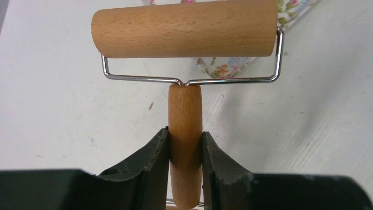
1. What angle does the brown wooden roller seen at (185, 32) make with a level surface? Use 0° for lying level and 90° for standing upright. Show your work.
Ends: right (276, 31); left (91, 33)
Axis, left to right (right, down, forward): [0.97, 0.06, -0.24]
Up: [-0.35, 0.02, -0.94]
Result: 6 degrees
